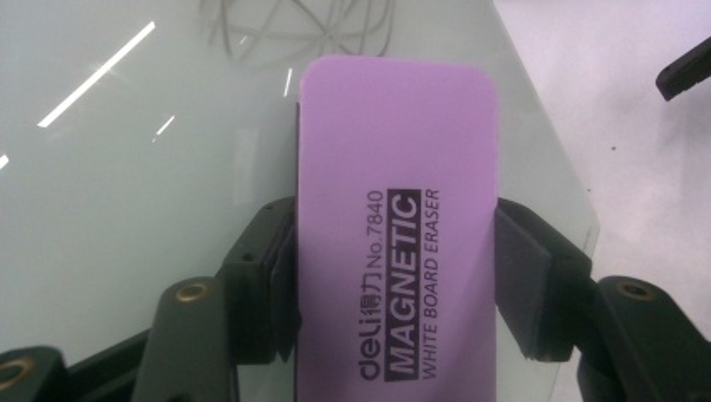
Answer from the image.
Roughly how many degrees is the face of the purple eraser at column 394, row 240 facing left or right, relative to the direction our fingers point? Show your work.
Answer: Normal (right, down, forward): (0.12, -0.07, -0.99)
Fingers: (0.00, -0.32, 0.95)
Result: Right by 8°
